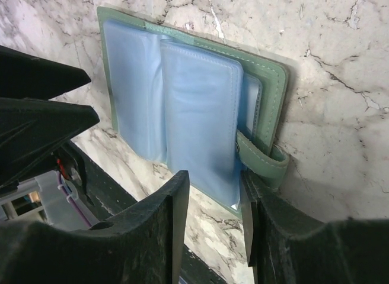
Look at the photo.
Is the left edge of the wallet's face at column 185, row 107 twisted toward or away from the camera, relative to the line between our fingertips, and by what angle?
away by 42°
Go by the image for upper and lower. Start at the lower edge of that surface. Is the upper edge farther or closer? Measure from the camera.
closer
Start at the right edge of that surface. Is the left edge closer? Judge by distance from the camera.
no
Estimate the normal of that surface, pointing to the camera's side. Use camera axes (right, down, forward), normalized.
(-0.74, 0.34, -0.58)
